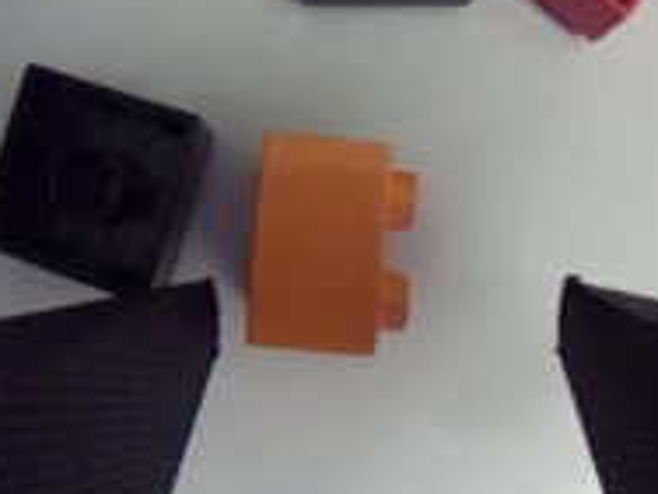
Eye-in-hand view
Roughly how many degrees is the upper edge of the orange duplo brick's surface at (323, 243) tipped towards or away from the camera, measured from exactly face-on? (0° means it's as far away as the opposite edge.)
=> towards the camera by 2 degrees
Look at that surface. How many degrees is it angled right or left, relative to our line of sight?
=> left by 1 degree
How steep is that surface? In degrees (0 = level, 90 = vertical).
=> 2 degrees
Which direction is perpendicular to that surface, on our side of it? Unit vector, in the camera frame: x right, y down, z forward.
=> [-0.01, 0.04, -1.00]
